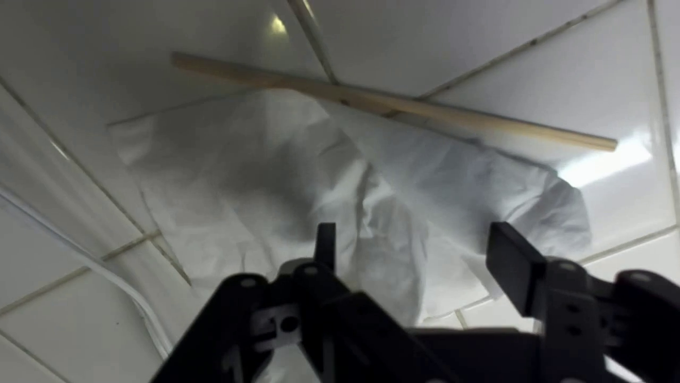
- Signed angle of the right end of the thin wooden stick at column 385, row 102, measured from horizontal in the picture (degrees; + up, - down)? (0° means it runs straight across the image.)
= -11
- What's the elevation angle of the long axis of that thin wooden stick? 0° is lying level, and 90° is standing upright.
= 0°
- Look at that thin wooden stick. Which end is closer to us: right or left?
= the left end
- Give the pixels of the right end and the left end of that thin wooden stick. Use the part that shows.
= column 616, row 146 and column 170, row 61
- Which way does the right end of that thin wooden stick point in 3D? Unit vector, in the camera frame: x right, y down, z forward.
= x=0.98, y=0.17, z=0.07
